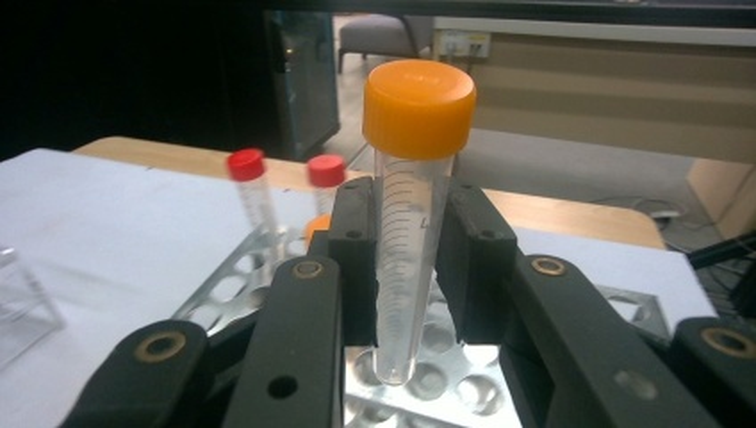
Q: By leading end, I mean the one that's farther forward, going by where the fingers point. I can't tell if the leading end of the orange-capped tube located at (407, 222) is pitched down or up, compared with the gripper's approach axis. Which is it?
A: down
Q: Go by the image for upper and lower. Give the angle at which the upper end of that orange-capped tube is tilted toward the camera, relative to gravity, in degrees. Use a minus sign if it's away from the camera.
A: 5
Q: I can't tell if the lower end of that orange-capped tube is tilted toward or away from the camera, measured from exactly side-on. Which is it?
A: away
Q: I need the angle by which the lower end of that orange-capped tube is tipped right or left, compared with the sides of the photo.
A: 5 degrees left
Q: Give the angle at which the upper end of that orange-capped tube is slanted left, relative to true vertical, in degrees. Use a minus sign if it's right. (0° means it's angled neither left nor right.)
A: -2
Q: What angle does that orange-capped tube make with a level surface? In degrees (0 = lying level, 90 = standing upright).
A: 85 degrees
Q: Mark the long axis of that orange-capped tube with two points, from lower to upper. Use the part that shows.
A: (394, 385) and (421, 60)
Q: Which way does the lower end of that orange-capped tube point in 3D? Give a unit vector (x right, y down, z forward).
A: (-0.02, 0.78, 0.63)
